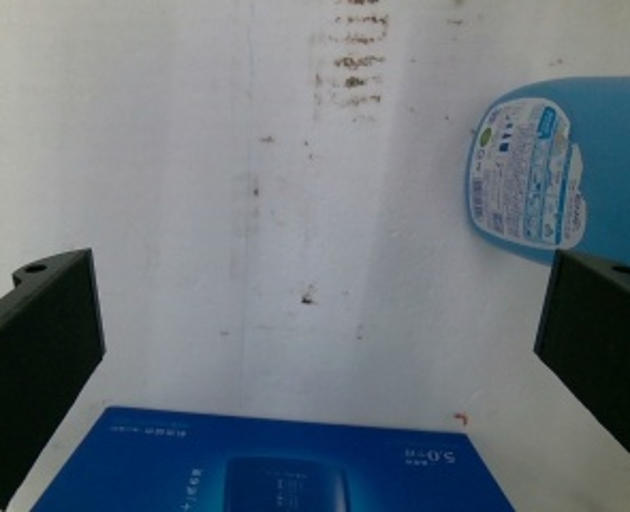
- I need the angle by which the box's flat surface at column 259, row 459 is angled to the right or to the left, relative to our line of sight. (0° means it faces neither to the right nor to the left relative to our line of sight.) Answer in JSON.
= {"direction": "right", "degrees": 7}
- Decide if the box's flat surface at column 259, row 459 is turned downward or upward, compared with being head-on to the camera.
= up
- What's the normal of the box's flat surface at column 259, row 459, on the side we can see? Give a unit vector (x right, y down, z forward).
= x=0.10, y=-0.98, z=-0.18
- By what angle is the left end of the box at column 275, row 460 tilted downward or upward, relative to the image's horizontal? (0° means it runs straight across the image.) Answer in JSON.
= {"direction": "up", "degrees": 2}
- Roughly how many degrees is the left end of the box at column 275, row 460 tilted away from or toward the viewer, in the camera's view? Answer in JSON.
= {"direction": "toward", "degrees": 6}
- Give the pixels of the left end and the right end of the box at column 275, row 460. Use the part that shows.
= column 47, row 450 and column 505, row 468
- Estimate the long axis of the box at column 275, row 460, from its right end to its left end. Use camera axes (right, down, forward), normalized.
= x=-0.99, y=-0.07, z=-0.15
